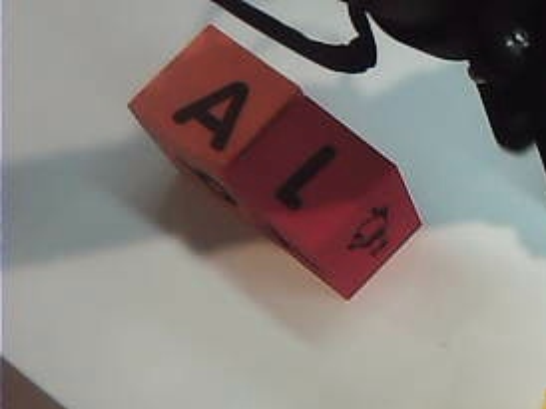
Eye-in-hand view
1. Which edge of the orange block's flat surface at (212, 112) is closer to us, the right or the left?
right
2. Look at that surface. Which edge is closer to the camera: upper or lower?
lower
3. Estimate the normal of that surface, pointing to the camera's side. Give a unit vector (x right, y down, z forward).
x=-0.36, y=-0.46, z=-0.81
